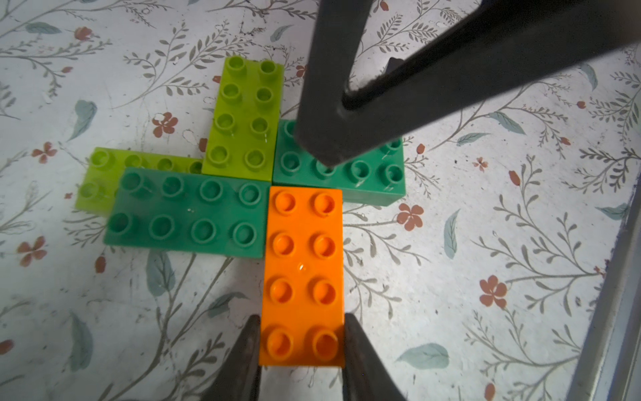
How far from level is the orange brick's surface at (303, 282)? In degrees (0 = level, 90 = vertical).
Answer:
4°.
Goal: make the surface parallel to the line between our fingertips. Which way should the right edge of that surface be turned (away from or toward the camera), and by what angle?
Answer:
Turn it 2° toward the camera.
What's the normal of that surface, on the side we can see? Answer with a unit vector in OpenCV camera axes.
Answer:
(0.10, -0.25, -0.96)
